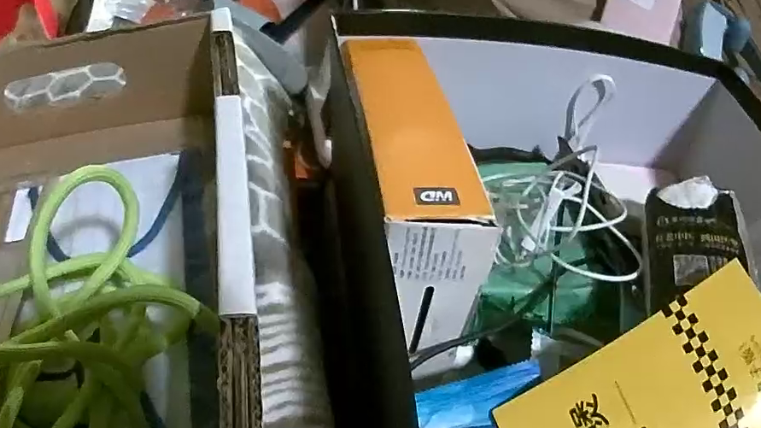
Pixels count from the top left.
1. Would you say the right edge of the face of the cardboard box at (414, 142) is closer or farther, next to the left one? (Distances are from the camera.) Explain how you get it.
Normal (right, down, forward): x=0.11, y=-0.74, z=-0.67
Result: farther
